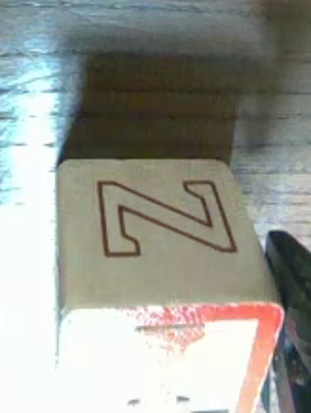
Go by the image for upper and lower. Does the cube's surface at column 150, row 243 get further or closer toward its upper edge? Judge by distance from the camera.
further
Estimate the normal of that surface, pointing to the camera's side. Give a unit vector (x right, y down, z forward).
(0.09, -0.67, -0.74)
